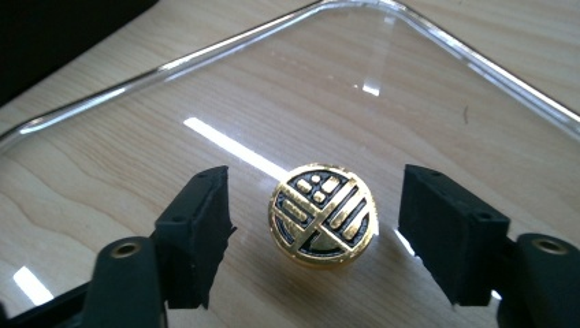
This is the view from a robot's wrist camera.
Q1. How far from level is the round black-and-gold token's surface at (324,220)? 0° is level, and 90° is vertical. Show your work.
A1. Normal (right, down, forward): x=-0.04, y=-0.47, z=-0.88
Up: x=-0.05, y=-0.52, z=-0.85
Result: 3 degrees

